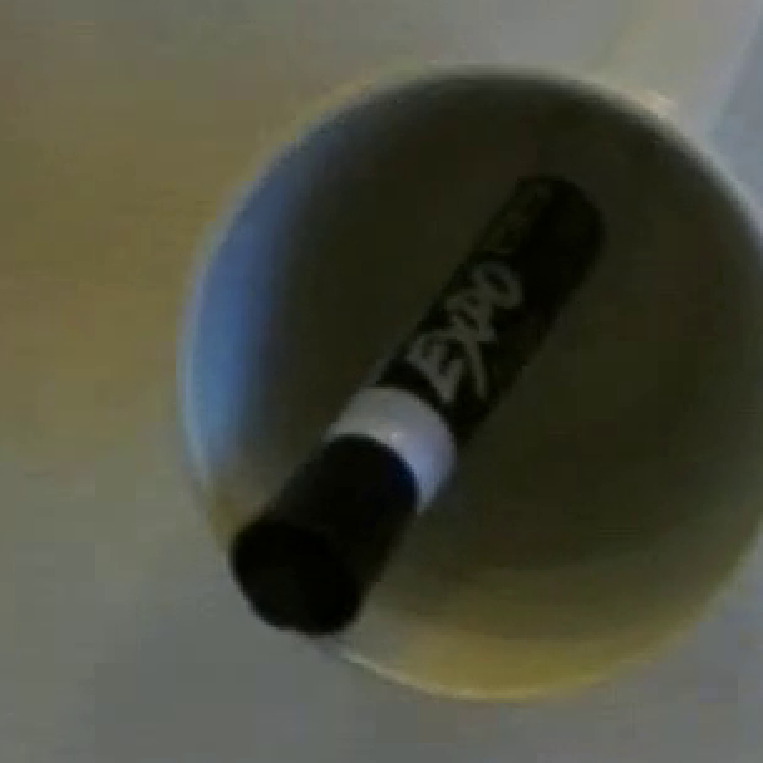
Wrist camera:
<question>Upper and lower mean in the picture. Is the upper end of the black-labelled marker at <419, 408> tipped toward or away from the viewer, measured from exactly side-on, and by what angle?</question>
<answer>51° away from the viewer.</answer>
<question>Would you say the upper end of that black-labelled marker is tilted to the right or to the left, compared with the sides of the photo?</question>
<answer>To the right.</answer>
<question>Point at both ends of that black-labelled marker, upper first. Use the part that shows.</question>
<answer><579, 189> and <264, 619></answer>
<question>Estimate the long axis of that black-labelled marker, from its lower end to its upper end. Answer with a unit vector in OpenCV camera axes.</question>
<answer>[0.41, -0.51, 0.76]</answer>
